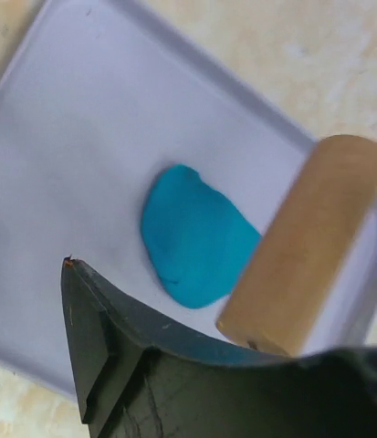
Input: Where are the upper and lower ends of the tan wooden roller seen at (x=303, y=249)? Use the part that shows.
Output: (x=353, y=136) and (x=257, y=353)
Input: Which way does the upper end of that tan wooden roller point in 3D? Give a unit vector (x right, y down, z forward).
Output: [0.38, -0.87, 0.32]
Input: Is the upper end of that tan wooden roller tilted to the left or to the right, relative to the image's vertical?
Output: right
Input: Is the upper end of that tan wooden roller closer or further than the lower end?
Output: further
